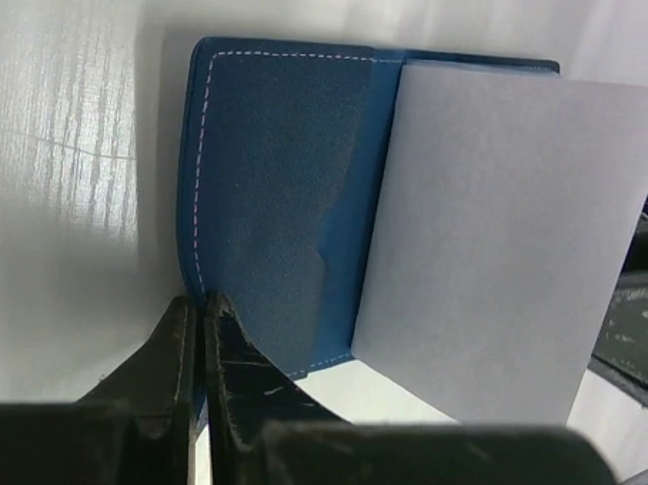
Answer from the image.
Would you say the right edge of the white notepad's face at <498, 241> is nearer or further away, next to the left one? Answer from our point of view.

nearer

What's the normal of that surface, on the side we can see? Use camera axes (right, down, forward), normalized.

[-0.63, 0.12, -0.77]

